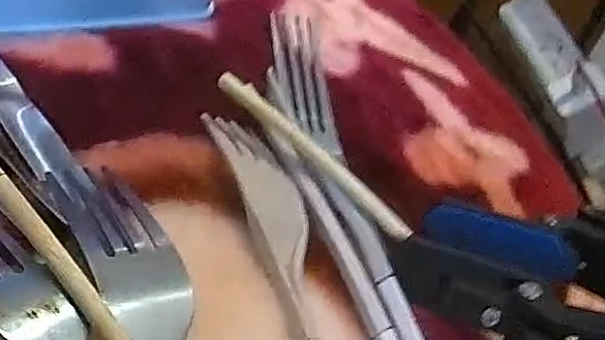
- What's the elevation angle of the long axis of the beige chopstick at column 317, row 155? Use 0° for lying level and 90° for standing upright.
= 4°.
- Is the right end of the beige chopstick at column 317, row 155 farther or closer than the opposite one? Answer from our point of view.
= Closer.
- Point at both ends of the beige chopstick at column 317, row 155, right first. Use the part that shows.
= column 407, row 240 and column 220, row 77
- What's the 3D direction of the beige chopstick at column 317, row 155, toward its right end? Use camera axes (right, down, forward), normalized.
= x=0.76, y=0.61, z=-0.20
